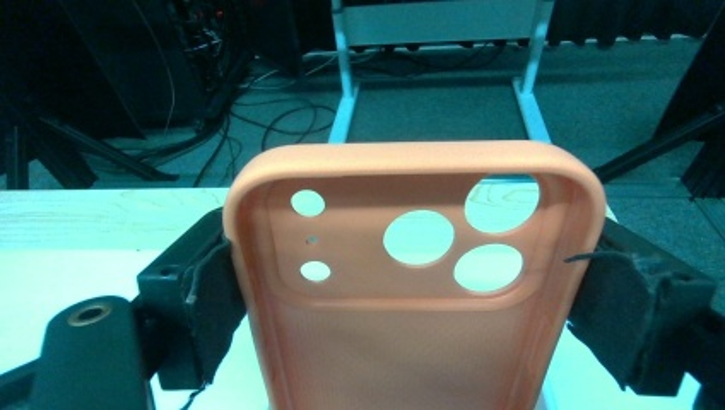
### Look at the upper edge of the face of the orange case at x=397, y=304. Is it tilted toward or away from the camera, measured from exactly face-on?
toward the camera

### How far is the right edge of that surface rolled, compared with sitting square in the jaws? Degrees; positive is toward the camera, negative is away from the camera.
2

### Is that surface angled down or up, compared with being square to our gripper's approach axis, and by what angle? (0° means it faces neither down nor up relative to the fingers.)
down by 7 degrees

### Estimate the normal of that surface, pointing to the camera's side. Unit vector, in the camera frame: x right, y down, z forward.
(-0.03, 0.42, -0.91)

